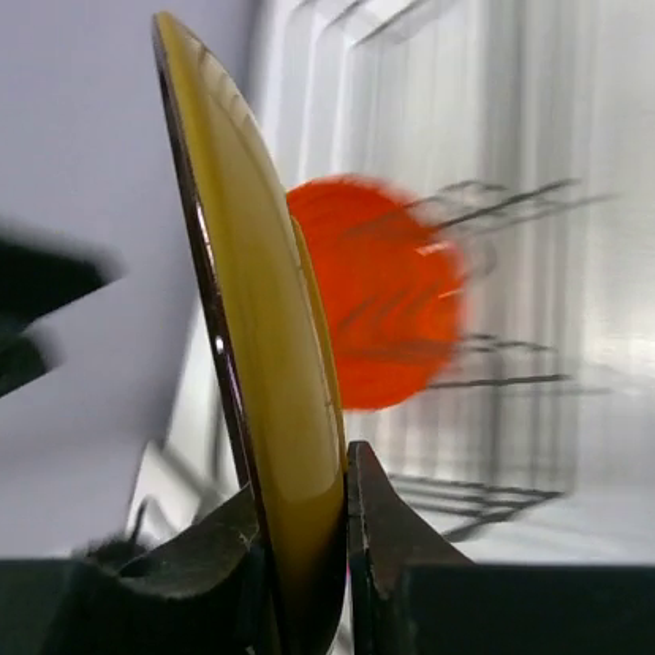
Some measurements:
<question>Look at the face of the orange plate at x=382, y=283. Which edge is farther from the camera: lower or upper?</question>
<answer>the upper edge</answer>
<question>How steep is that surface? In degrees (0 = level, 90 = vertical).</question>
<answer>58°</answer>
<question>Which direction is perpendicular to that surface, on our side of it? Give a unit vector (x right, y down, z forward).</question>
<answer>(0.07, -0.14, -0.99)</answer>
